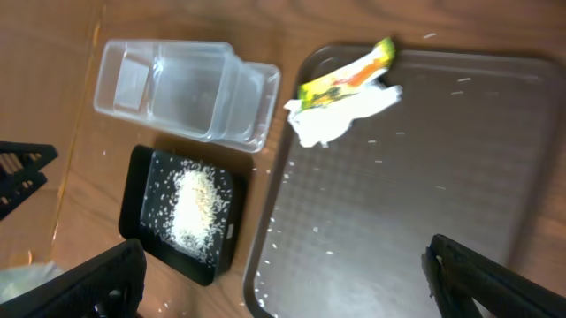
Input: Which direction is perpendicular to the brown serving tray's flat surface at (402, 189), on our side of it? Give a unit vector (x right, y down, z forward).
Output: [-0.50, -0.08, -0.86]
